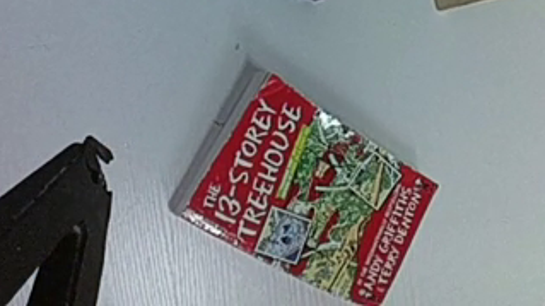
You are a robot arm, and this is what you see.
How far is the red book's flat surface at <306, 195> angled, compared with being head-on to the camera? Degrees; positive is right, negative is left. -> 30
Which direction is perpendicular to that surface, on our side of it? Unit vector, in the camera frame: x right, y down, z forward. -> (0.44, 0.10, -0.89)
